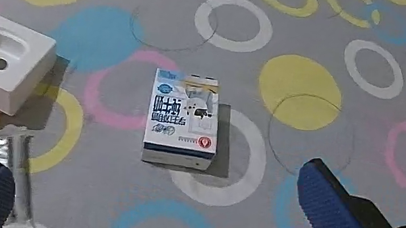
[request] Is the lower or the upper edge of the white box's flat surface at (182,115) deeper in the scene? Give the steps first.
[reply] Normal (right, down, forward): (0.19, -0.53, -0.83)
Result: Upper
